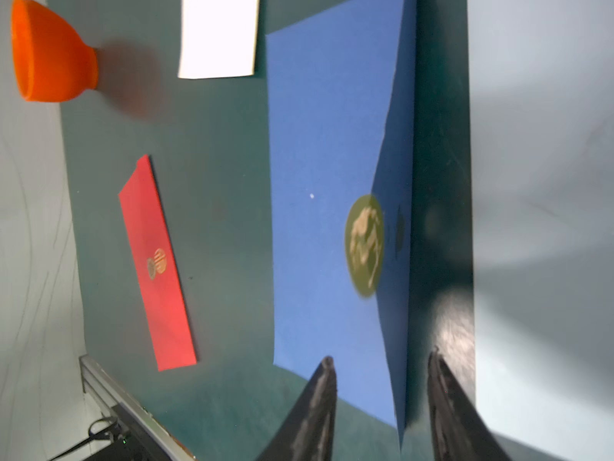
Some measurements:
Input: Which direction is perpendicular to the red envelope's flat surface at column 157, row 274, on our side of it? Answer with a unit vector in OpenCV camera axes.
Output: x=-0.71, y=0.09, z=-0.69
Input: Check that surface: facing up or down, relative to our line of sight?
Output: Down.
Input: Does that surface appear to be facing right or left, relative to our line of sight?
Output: Left.
